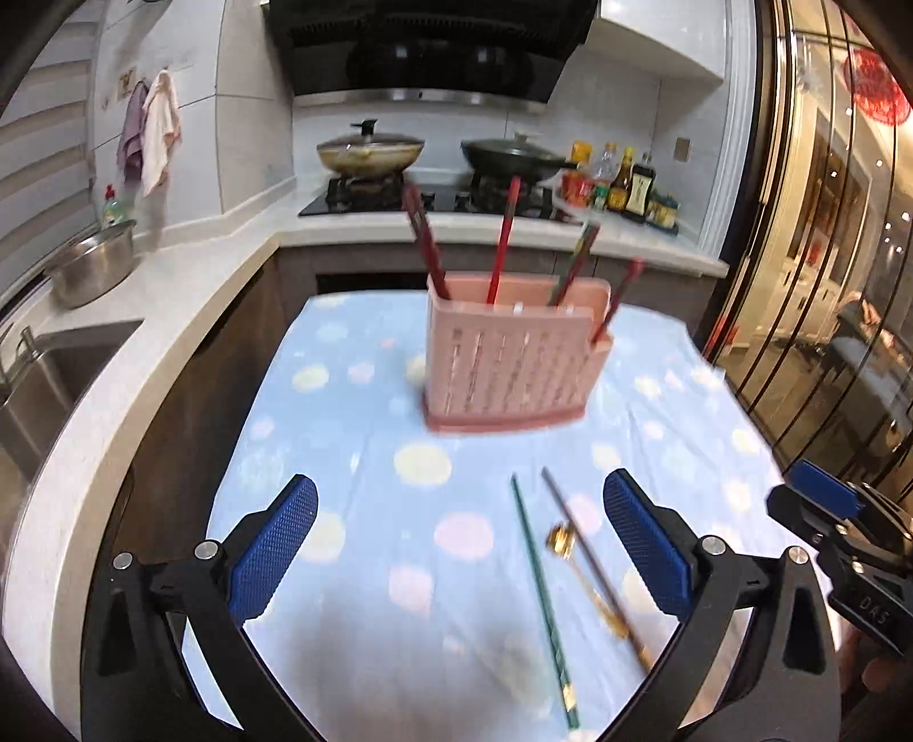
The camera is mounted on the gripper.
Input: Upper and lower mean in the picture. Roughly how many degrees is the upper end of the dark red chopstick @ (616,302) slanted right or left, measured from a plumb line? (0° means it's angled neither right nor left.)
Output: right by 7 deg
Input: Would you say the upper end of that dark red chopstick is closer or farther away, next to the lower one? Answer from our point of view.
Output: closer
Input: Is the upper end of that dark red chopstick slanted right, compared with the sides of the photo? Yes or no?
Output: yes
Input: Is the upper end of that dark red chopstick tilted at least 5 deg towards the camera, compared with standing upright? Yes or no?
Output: yes
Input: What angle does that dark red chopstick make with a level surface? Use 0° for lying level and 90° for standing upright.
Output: 62 deg
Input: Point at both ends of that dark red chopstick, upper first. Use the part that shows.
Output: (639,258) and (592,345)
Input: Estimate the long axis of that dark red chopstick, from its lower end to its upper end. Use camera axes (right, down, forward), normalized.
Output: [-0.06, -0.41, -0.91]
